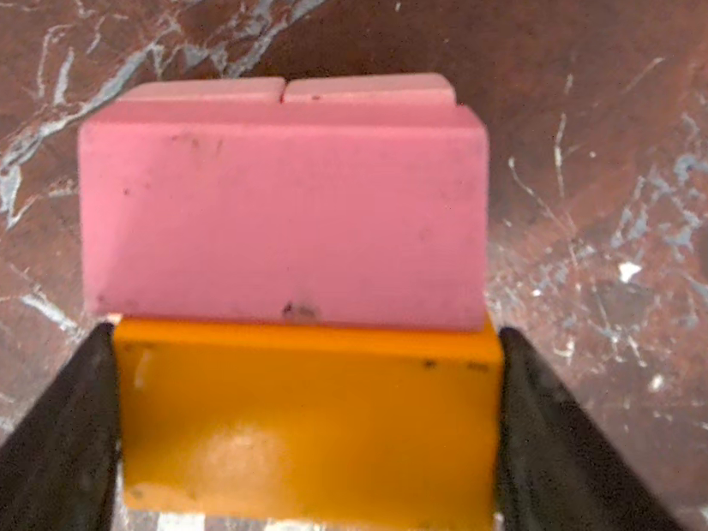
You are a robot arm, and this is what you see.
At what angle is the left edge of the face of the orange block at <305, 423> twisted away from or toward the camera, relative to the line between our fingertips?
6 degrees away

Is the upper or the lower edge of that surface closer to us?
upper

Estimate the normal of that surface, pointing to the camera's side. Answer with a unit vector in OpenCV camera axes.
x=-0.01, y=0.45, z=-0.89

